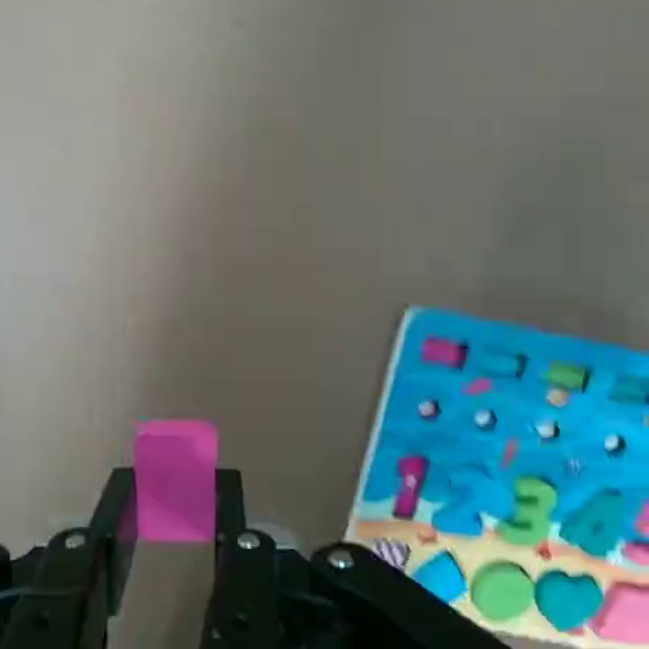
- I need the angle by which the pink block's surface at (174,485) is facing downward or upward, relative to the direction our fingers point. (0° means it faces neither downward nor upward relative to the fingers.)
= upward by 2°
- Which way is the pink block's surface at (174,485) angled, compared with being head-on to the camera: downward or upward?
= downward
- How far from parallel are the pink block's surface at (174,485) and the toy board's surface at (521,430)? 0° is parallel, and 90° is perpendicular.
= 4°
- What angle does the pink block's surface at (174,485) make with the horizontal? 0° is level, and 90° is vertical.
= 4°
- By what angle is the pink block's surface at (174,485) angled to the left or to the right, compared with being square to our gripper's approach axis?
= to the right by 3°
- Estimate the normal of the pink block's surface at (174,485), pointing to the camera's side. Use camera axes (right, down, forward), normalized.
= (0.24, 0.09, -0.97)
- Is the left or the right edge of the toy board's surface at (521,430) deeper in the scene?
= the right edge
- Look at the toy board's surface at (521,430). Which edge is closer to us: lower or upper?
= the upper edge
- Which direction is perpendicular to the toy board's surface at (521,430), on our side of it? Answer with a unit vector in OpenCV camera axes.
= (0.23, 0.15, -0.96)
